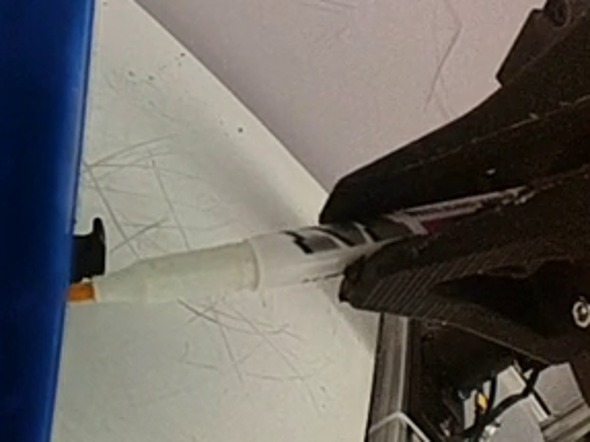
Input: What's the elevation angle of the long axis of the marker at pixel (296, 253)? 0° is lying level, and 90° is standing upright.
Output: 43 deg
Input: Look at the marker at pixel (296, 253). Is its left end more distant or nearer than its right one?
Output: nearer
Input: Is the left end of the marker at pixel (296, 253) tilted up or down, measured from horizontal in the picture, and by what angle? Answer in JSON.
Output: {"direction": "down", "degrees": 14}
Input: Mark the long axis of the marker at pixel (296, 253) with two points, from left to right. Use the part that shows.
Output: (69, 304) and (521, 195)
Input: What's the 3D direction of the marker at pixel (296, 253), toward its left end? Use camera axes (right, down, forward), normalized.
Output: x=-0.93, y=0.21, z=-0.31
